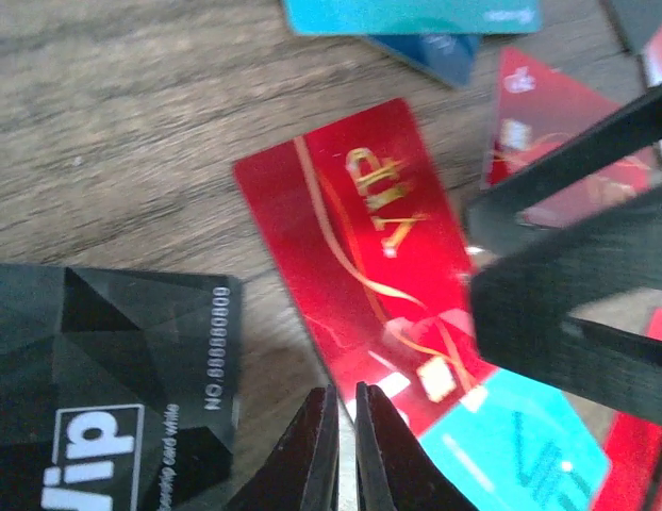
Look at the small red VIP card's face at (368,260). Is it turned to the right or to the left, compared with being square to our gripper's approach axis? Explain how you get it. Normal (right, down, forward): x=0.41, y=-0.03, z=-0.91
Fingers: x=0.03, y=-0.41, z=0.91
Result: to the right
